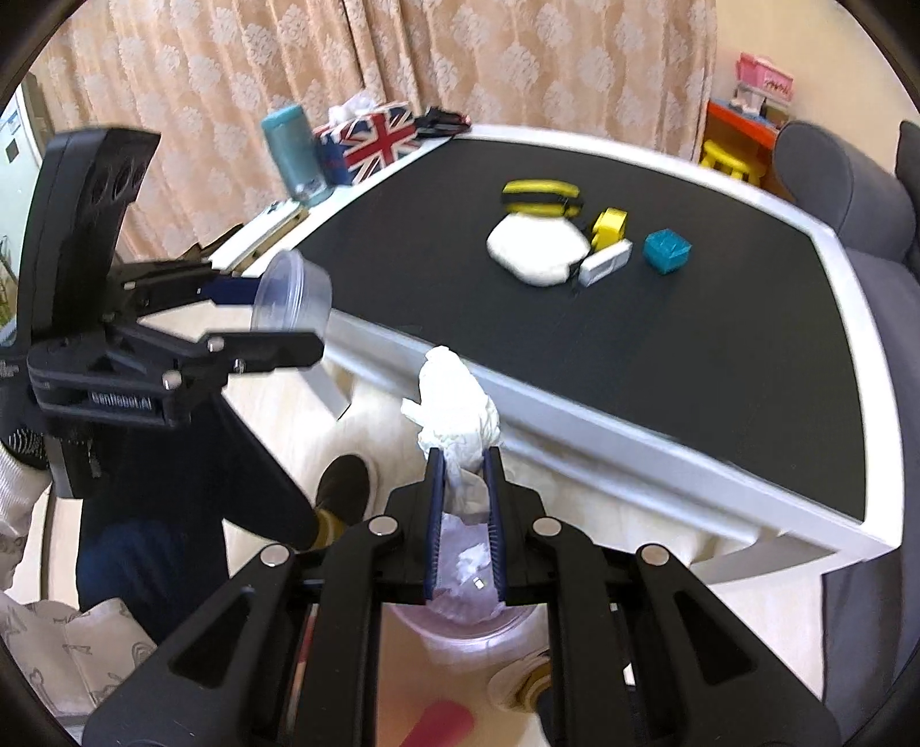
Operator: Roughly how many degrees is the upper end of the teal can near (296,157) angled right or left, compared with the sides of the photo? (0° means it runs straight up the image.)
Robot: 19° left
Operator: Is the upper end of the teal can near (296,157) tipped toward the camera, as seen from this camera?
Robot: yep
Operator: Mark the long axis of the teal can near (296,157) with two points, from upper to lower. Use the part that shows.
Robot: (281,109) and (313,205)
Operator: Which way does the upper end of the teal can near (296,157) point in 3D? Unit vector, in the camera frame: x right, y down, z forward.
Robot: [-0.11, -0.60, -0.79]
